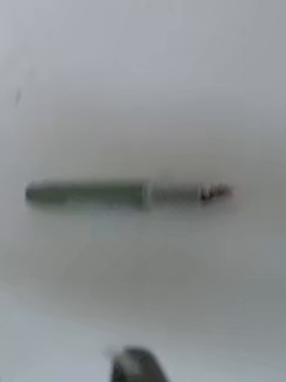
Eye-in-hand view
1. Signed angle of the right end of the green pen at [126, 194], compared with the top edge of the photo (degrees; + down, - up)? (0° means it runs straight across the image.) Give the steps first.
Ends: right [229, 195]; left [27, 194]
Result: 0
